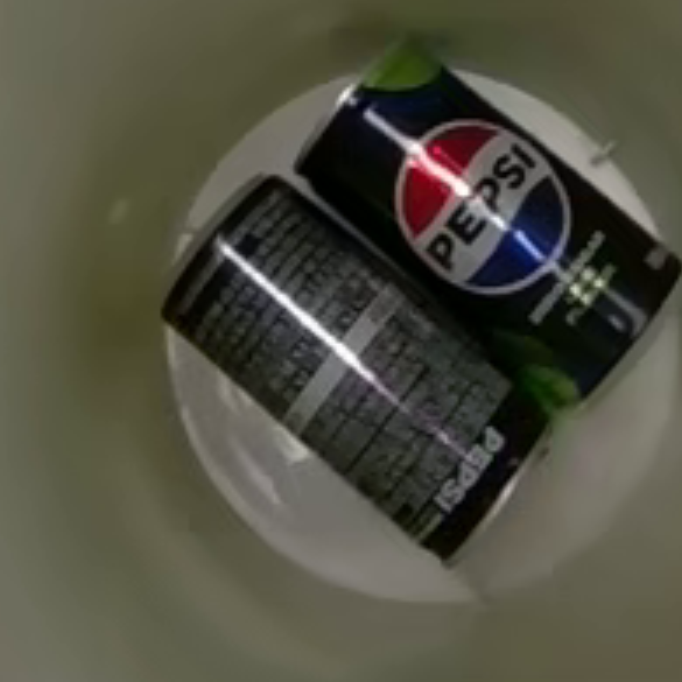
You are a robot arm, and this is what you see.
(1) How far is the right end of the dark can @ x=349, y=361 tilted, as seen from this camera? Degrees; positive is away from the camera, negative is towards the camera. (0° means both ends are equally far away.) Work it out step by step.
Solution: Ends: right x=501, y=501; left x=207, y=229
Axis, left to right (right, down, forward): x=0.75, y=0.66, z=-0.03
Result: -1
